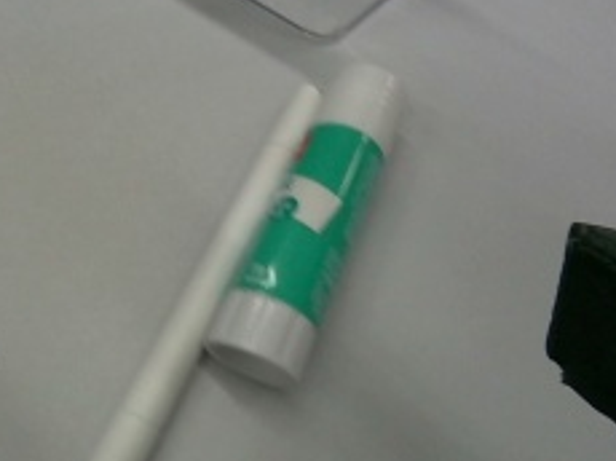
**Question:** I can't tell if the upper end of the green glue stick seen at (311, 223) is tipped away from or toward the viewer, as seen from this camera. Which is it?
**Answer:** away

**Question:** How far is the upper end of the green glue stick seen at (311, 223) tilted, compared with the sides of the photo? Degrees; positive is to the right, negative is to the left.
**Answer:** 24

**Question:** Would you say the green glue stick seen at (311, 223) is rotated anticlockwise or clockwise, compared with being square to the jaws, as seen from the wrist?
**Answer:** clockwise

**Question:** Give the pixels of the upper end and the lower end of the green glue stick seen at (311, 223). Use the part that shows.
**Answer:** (380, 69) and (243, 374)

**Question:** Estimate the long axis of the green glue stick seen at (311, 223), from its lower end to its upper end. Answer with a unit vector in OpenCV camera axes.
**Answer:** (0.37, -0.81, 0.45)

